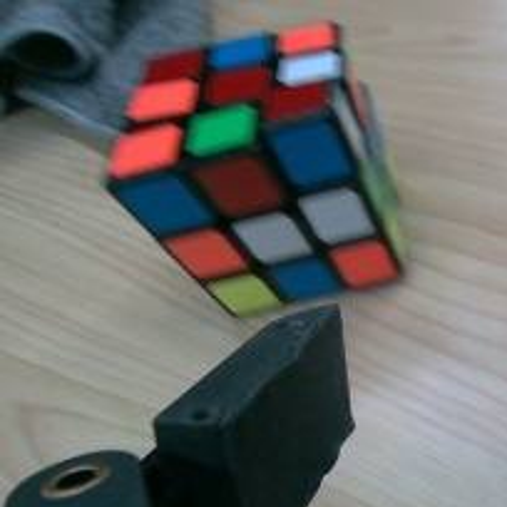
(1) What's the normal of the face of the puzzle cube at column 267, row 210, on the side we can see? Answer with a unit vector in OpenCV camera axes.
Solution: (-0.06, 0.71, -0.71)
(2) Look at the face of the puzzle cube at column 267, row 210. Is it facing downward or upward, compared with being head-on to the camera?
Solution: Downward.
